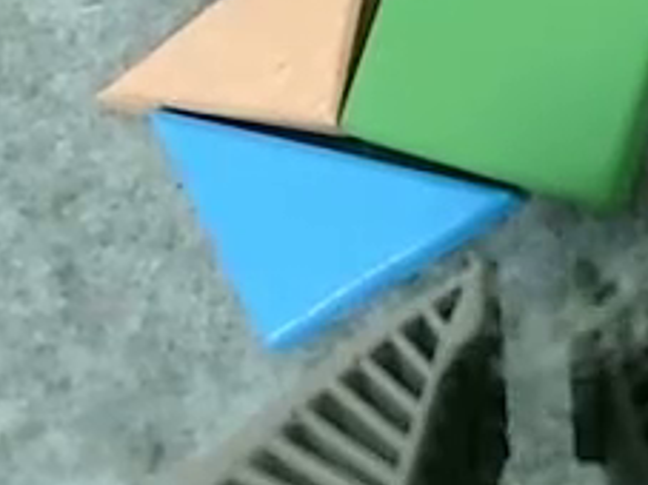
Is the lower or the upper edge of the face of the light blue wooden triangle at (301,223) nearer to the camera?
The lower edge
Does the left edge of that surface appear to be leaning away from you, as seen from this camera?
Yes
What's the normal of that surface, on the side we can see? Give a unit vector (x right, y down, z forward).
[-0.46, -0.15, -0.87]
